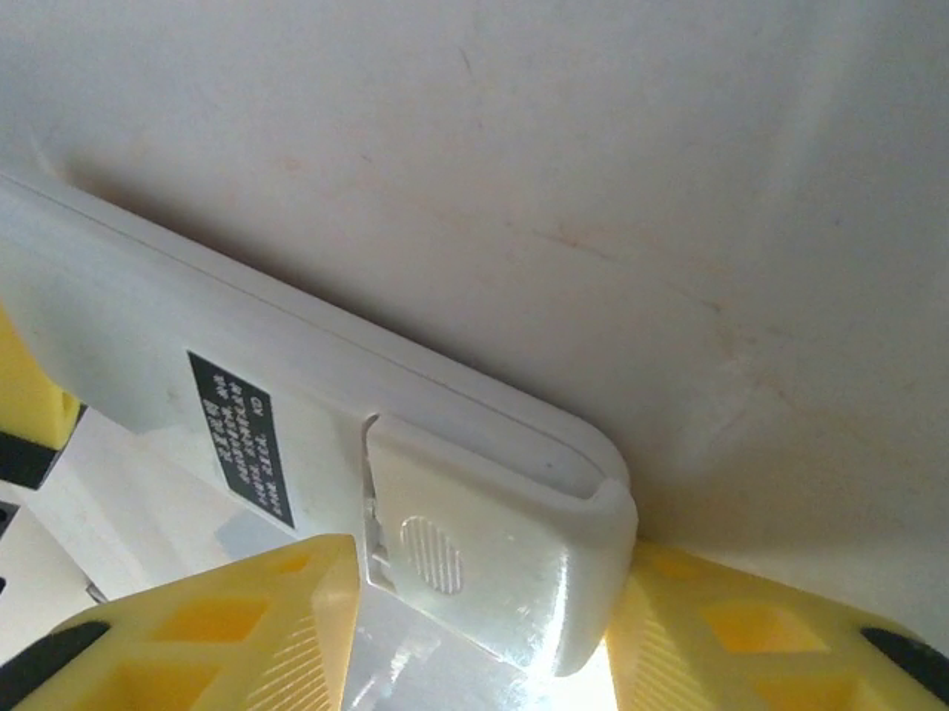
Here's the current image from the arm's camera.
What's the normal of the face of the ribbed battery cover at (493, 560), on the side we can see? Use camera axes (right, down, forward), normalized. x=-0.48, y=0.53, z=-0.70
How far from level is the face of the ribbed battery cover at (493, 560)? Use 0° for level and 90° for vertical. 4 deg
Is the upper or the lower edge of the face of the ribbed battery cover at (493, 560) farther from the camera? the lower edge
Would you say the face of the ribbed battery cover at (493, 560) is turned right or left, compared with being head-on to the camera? left
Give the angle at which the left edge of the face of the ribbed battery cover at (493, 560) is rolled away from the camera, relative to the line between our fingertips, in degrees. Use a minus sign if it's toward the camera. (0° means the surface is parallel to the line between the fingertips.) 28
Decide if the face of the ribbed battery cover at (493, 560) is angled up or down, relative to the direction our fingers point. down
